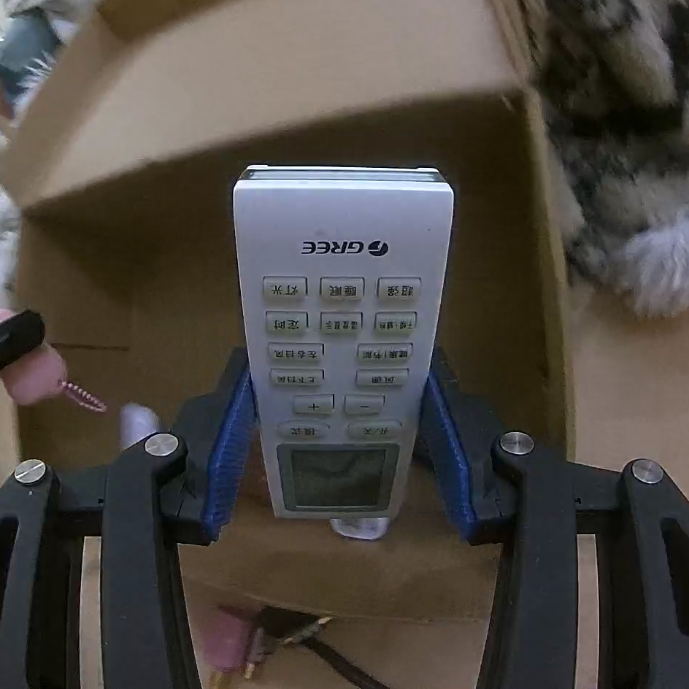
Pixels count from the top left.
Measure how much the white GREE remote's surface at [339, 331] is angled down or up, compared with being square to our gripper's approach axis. down by 9 deg
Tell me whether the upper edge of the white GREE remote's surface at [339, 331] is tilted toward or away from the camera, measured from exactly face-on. toward the camera
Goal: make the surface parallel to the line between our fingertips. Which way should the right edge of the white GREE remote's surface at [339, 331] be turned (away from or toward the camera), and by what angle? 0 deg
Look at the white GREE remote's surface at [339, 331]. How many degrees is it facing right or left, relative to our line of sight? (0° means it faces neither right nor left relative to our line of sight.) 0 deg
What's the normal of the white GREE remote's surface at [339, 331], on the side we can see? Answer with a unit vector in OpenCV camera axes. (0.01, 0.59, -0.80)
